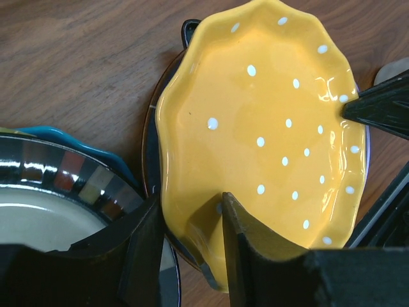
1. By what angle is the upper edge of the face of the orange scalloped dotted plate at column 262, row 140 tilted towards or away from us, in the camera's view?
3° away.
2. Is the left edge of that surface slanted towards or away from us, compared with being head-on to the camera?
Towards.
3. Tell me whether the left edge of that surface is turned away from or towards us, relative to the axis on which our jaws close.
Towards.
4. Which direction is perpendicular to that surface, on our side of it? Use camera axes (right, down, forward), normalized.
x=0.51, y=0.00, z=-0.86
